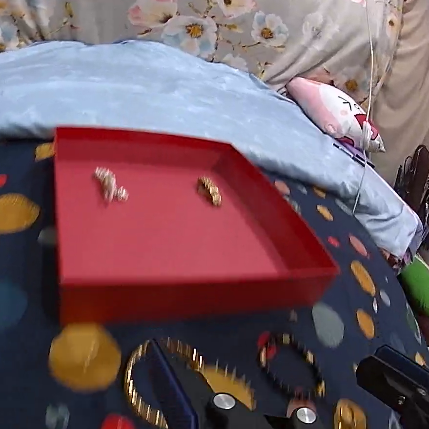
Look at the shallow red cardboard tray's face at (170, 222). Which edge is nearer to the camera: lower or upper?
The lower edge.
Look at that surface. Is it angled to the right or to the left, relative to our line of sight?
To the right.
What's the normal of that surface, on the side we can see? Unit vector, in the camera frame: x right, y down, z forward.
x=0.36, y=-0.78, z=-0.51
